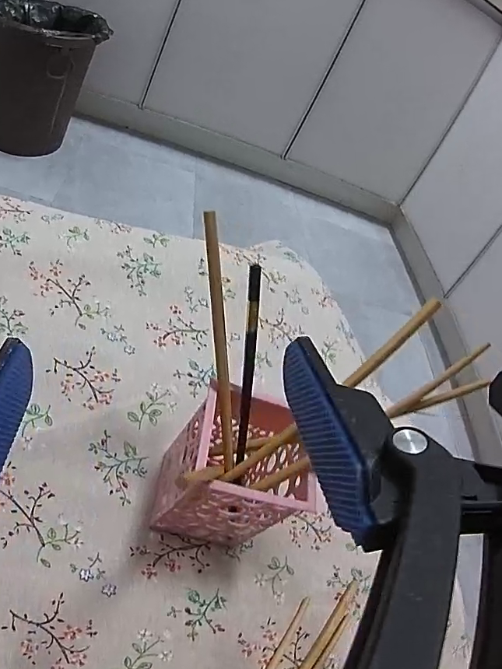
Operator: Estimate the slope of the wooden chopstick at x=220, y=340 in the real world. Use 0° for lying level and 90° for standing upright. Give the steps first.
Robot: Ends: upper x=208, y=210; lower x=229, y=469
Axis, lower to upper (right, down, forward): [-0.07, -0.95, -0.31]
Up: [0.44, -0.58, -0.68]
Result: 47°
